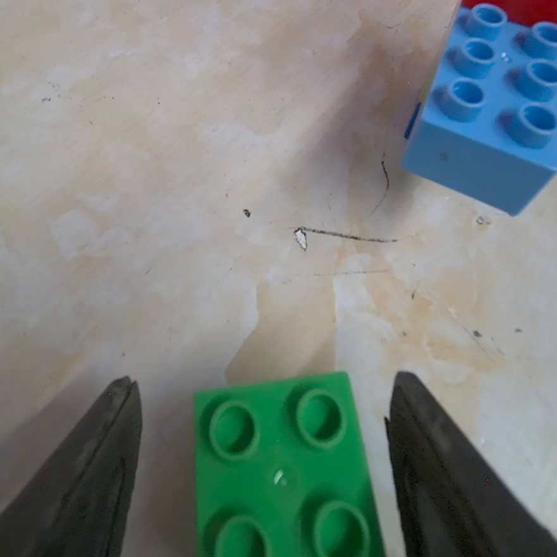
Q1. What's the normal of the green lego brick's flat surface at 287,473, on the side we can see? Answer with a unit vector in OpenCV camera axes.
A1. x=0.07, y=-0.38, z=-0.92

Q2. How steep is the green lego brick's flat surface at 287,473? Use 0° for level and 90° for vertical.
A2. 1°.

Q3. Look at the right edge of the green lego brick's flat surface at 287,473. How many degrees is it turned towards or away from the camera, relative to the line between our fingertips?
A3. Away by 2°.

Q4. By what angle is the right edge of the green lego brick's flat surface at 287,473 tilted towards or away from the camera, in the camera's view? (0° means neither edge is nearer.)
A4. Away by 5°.

